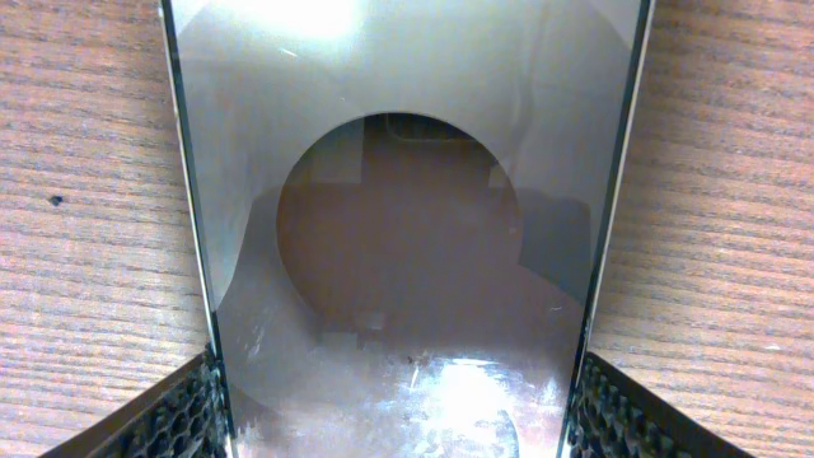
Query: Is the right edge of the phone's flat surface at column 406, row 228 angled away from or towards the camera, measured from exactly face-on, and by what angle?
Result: 0 deg.
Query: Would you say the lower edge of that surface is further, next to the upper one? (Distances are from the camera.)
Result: Yes.
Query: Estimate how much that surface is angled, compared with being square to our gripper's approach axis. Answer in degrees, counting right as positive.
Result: 1
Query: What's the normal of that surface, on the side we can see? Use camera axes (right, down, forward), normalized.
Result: (0.00, 0.32, -0.95)
